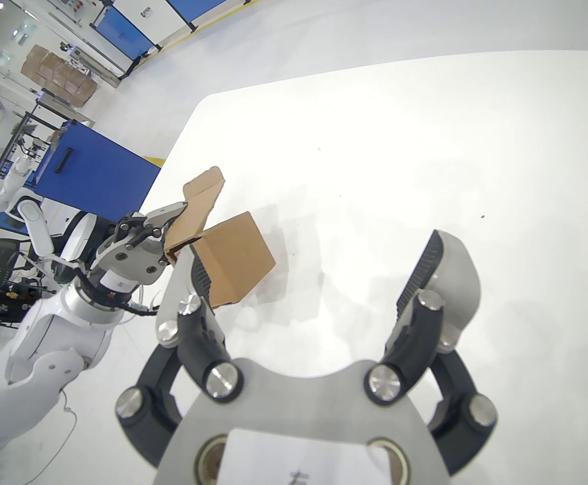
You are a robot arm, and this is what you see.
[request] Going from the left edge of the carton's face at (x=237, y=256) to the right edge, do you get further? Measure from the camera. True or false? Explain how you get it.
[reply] Normal (right, down, forward): x=0.79, y=-0.20, z=-0.58
Result: True
